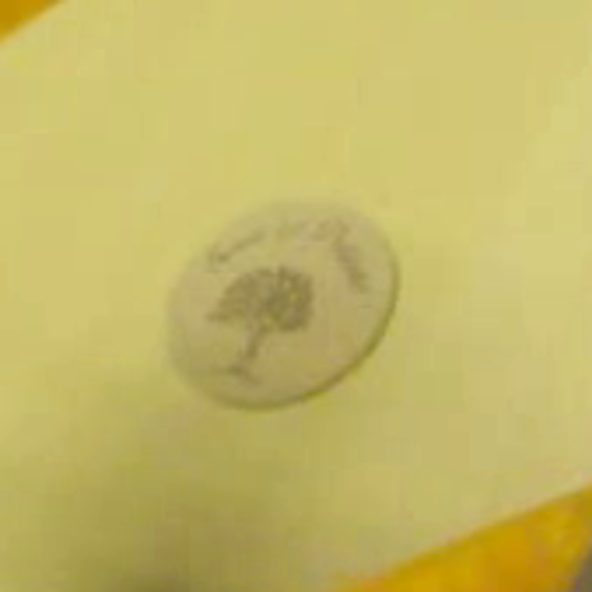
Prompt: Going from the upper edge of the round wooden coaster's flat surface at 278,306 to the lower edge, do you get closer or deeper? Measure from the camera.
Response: closer

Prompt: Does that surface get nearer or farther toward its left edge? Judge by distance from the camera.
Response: farther

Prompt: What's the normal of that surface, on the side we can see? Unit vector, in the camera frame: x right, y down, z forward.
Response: [-0.44, -0.55, -0.71]

